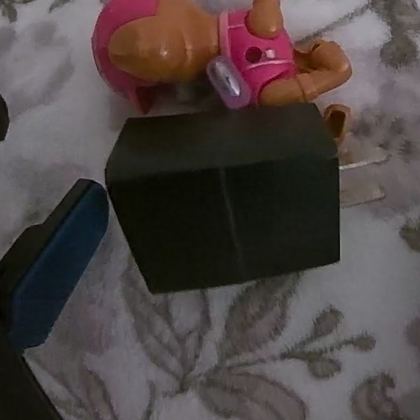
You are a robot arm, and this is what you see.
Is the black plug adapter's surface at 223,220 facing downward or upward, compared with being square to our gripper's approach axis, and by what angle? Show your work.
Normal (right, down, forward): (0.01, 0.58, -0.81)
Fingers: (0.13, -0.58, 0.80)
Result: 0°
